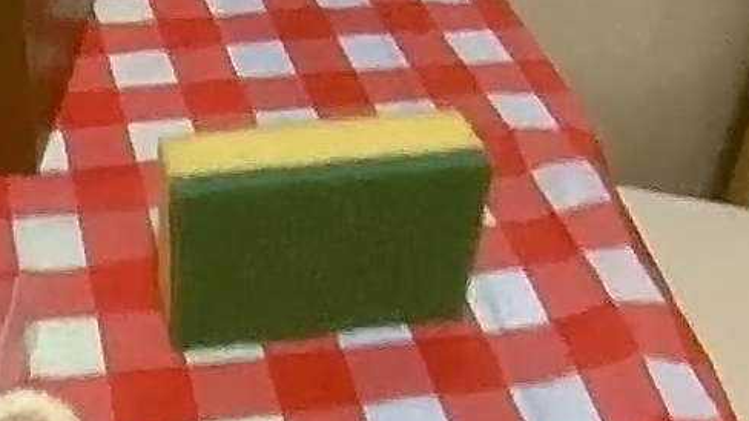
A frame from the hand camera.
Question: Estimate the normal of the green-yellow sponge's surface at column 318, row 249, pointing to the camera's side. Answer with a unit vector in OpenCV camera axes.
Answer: x=0.31, y=0.57, z=-0.76

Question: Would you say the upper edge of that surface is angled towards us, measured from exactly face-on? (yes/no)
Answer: yes

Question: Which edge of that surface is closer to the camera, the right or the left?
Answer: the left edge

